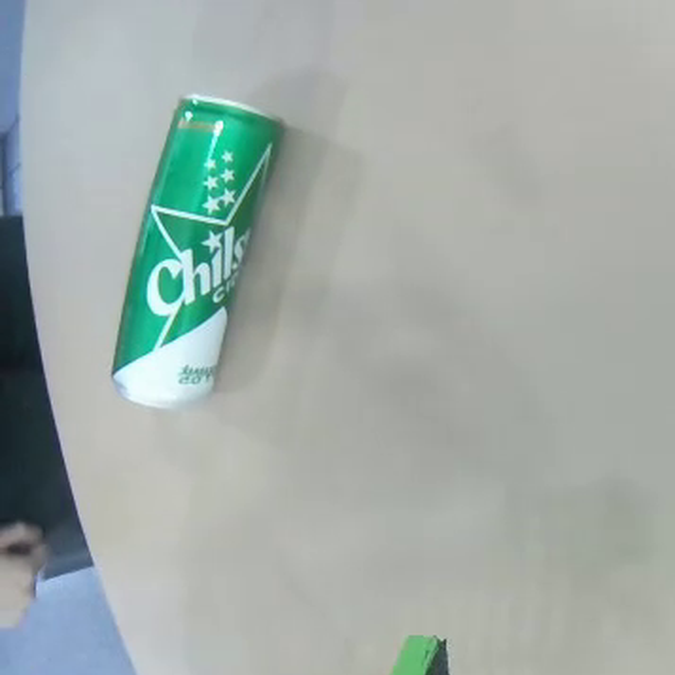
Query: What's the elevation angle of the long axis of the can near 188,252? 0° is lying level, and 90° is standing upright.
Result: 2°
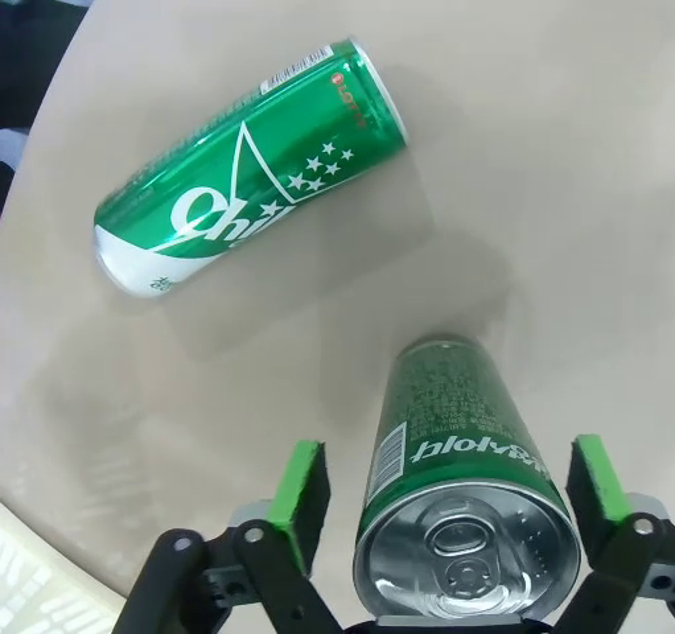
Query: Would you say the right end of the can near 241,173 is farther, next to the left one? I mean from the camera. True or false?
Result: false
